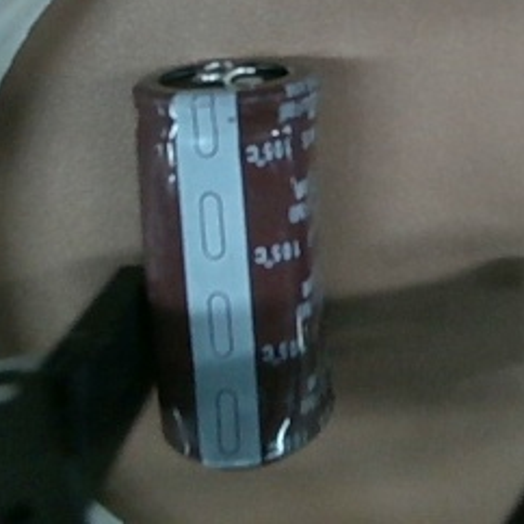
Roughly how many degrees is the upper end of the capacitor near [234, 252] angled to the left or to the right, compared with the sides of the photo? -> 2° to the left
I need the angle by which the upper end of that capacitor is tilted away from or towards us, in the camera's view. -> 24° towards us
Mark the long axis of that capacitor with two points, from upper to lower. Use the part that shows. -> [228, 59] and [241, 467]
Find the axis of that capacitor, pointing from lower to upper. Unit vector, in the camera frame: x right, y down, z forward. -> (-0.04, -0.92, -0.39)
